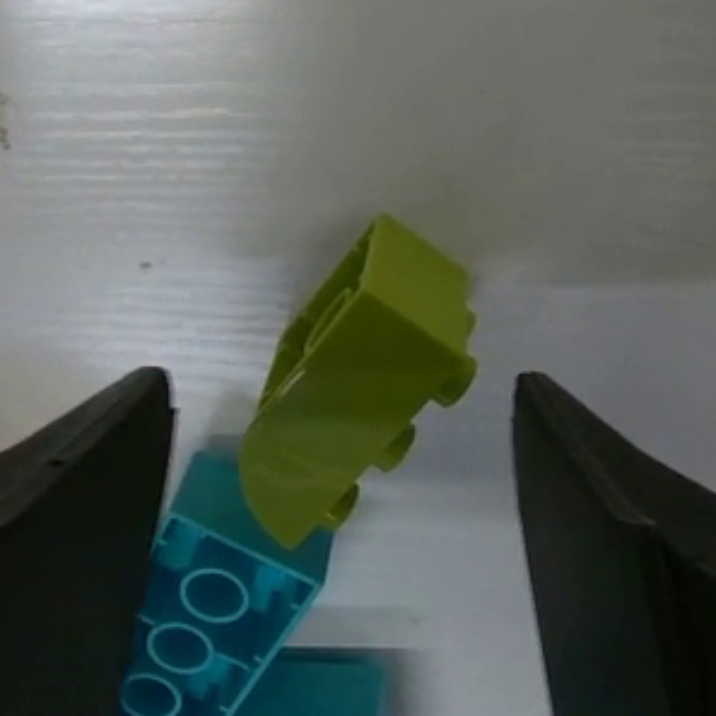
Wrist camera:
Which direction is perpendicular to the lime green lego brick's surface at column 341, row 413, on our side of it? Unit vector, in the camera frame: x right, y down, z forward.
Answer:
x=-0.15, y=0.51, z=-0.85
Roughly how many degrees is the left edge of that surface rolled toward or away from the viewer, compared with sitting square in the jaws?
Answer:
7° away from the viewer
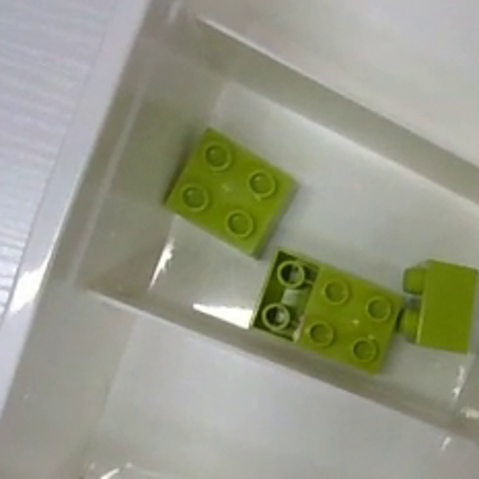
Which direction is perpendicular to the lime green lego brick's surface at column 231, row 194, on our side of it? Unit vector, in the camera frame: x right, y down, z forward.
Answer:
x=-0.09, y=-0.08, z=-0.99
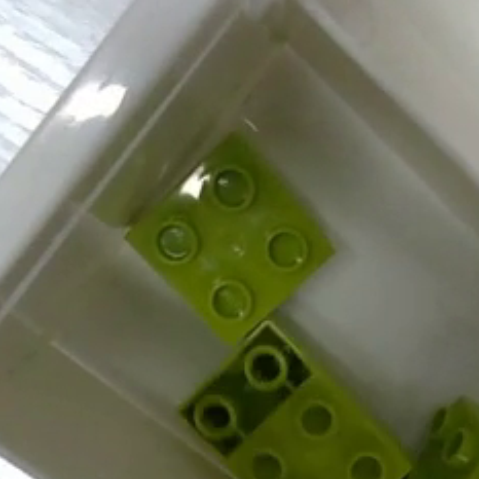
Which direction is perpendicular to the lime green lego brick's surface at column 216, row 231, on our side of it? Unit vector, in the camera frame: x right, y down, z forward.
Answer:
x=-0.01, y=0.08, z=-1.00
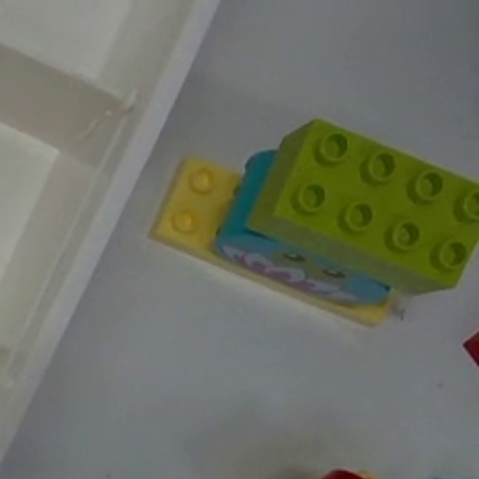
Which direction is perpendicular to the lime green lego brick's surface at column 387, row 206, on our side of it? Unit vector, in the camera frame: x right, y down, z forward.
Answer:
x=0.41, y=-0.15, z=-0.90
